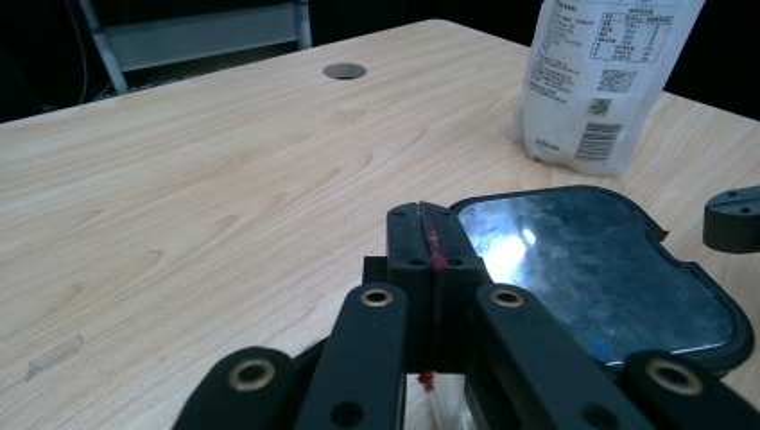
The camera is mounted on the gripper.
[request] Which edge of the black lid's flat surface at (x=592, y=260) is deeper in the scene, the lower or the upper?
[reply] The upper edge
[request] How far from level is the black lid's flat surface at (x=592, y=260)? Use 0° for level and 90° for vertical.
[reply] 2°
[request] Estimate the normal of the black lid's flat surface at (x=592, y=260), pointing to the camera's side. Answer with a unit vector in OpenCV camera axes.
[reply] x=0.00, y=-0.73, z=-0.69
